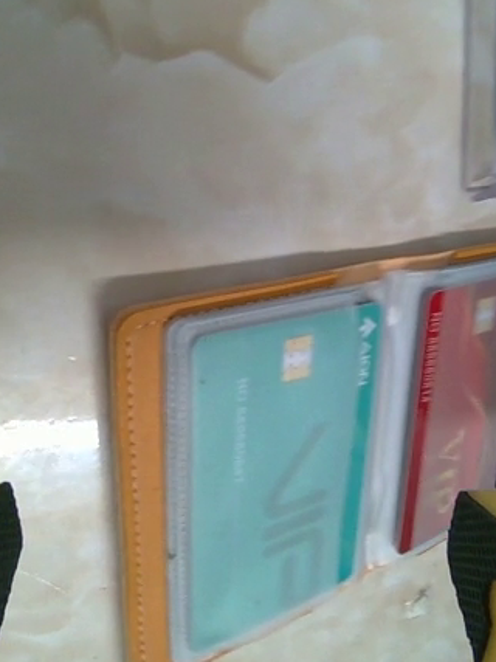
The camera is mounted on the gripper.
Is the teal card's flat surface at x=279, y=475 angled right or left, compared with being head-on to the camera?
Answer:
right
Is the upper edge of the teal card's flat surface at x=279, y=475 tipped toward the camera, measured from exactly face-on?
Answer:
yep
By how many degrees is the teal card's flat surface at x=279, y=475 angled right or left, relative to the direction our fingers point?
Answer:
right by 31°
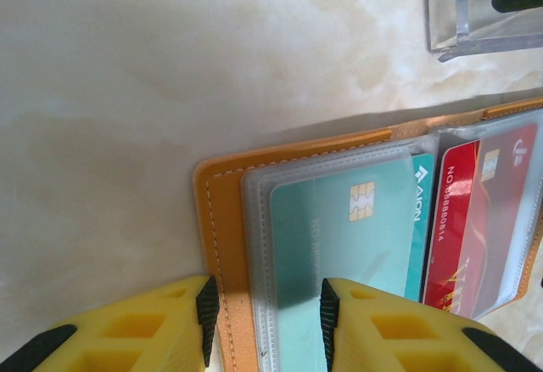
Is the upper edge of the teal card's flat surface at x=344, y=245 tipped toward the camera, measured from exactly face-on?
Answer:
yep
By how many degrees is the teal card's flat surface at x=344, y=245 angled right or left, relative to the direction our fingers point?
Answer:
right by 23°
